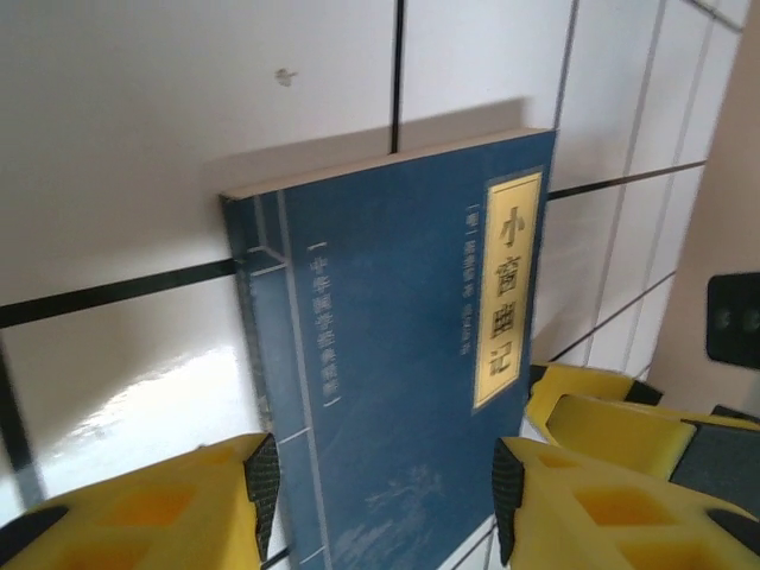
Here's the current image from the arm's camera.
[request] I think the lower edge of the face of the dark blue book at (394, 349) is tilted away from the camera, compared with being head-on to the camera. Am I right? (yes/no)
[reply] Yes
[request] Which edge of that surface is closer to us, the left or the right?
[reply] Left
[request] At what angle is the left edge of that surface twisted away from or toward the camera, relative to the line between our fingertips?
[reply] Toward by 42°
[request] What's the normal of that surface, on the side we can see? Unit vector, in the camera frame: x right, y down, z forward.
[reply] x=0.67, y=0.29, z=-0.69
